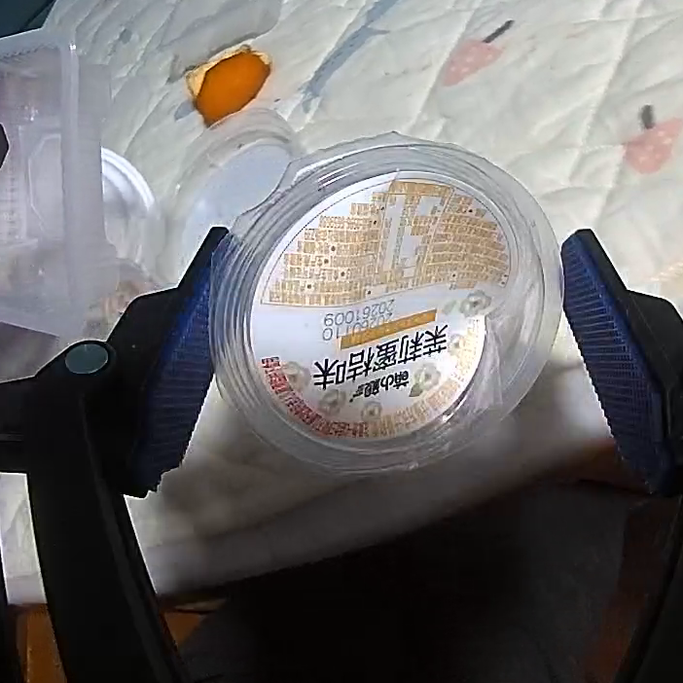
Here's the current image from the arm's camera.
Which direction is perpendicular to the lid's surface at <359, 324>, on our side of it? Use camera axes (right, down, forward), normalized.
(0.36, 0.43, -0.83)

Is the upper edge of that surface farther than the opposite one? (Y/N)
N

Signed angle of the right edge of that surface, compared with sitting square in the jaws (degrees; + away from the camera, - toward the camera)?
26

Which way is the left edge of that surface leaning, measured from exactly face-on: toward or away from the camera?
Toward.

